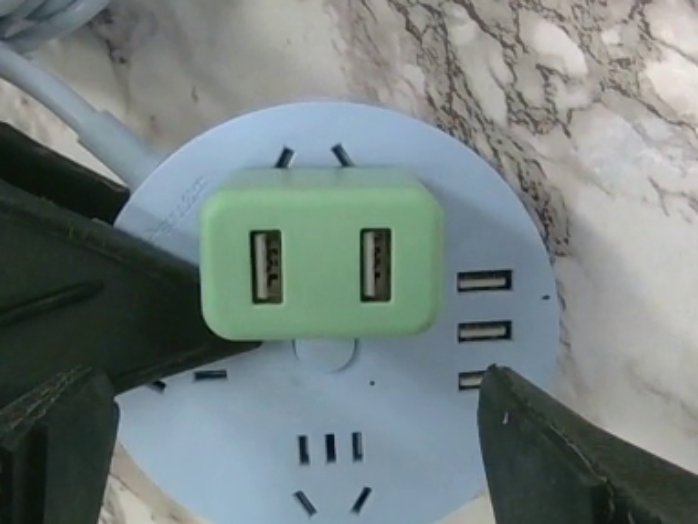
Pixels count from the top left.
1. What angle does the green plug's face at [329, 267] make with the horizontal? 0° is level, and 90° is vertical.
34 degrees
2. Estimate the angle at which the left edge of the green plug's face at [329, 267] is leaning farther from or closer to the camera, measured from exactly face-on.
2 degrees closer
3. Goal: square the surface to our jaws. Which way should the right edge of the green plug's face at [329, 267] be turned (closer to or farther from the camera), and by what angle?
Turn it 2 degrees closer to the camera
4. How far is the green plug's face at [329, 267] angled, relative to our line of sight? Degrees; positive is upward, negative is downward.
-13
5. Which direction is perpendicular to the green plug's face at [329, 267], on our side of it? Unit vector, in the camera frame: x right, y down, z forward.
x=0.06, y=0.22, z=-0.97
